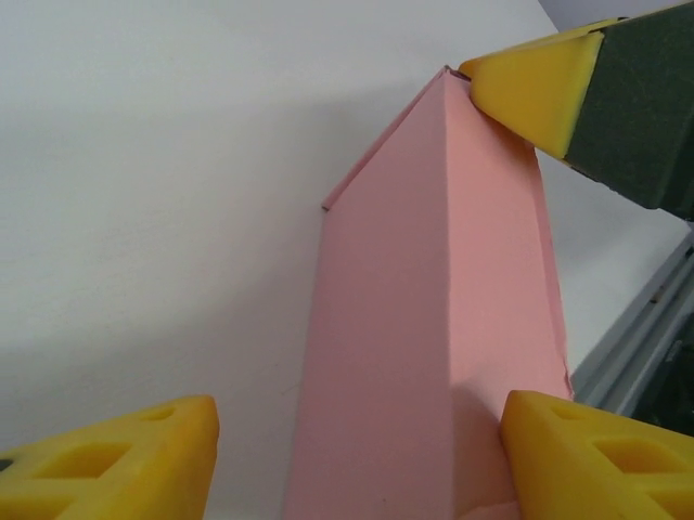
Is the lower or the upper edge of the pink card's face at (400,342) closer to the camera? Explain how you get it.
Normal (right, down, forward): (-0.86, -0.32, -0.39)
Result: The lower edge
